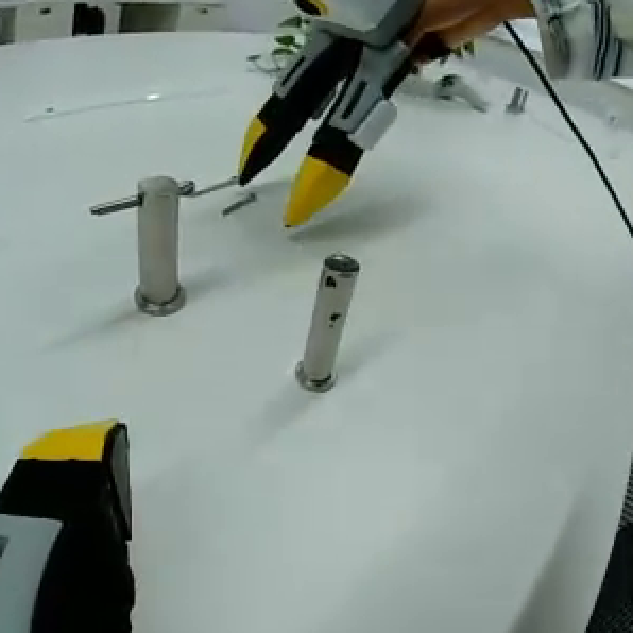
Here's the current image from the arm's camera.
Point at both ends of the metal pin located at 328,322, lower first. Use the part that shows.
313,391 and 343,253
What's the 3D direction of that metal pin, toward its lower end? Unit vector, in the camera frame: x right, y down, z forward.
[-0.15, 0.74, 0.65]
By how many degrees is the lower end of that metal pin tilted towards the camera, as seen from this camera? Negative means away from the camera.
-43
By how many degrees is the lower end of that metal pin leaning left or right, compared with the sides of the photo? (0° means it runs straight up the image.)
left by 12 degrees
